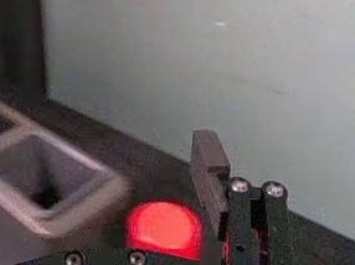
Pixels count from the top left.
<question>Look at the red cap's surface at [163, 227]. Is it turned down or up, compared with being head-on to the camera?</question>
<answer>Up</answer>
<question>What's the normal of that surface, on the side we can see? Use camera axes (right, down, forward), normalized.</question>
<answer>x=0.11, y=-0.78, z=-0.61</answer>
